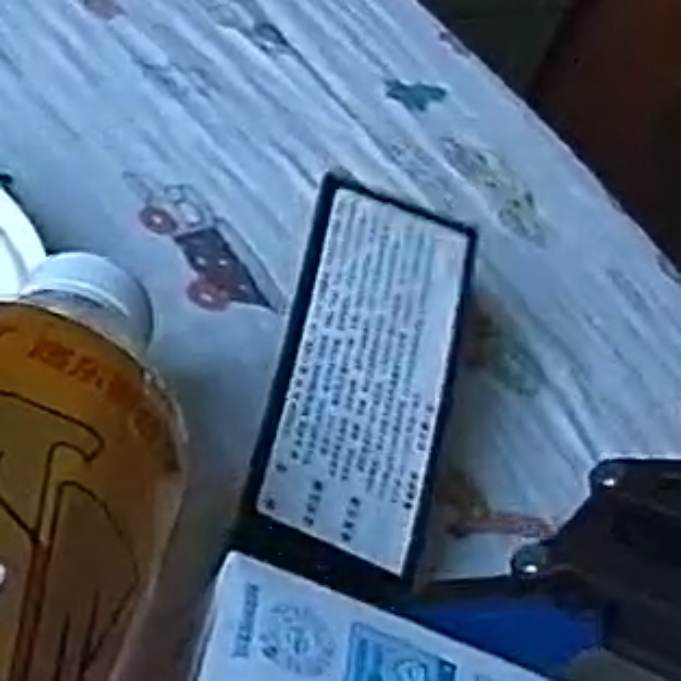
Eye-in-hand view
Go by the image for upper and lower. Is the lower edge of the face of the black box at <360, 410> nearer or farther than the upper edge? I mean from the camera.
Nearer.
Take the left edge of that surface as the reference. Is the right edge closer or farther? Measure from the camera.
Farther.
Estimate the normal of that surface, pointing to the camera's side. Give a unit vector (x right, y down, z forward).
(0.41, -0.68, -0.61)
